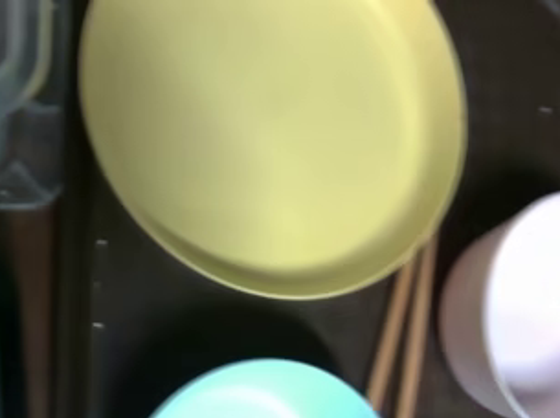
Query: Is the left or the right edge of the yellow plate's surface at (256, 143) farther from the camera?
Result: Right
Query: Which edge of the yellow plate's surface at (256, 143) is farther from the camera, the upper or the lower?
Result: Upper
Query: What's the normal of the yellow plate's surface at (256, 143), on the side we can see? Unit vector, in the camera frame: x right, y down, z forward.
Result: x=0.41, y=-0.21, z=-0.89
